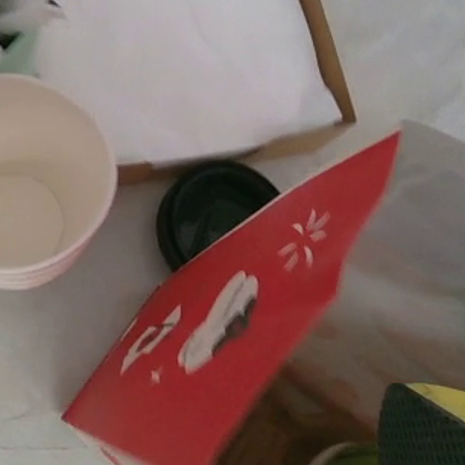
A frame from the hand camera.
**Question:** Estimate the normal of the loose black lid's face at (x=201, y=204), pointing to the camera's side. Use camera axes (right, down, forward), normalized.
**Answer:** (0.50, 0.05, -0.86)

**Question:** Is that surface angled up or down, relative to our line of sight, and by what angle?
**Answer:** down by 1 deg

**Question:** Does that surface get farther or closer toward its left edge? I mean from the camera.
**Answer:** closer

